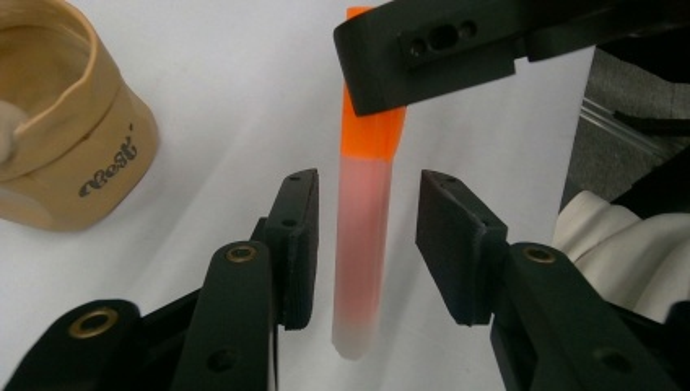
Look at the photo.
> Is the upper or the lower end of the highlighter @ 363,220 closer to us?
The upper end
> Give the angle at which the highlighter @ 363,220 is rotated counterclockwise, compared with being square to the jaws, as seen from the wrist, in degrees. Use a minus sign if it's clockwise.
-3
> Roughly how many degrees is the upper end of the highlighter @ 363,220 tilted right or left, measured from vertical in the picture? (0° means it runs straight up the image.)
Right by 5°
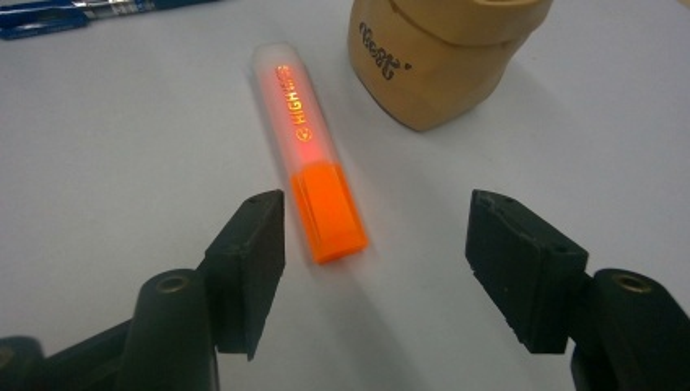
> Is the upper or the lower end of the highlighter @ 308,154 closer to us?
The lower end
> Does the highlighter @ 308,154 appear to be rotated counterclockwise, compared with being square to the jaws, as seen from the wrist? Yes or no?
Yes
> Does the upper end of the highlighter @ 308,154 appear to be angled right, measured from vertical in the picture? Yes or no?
No
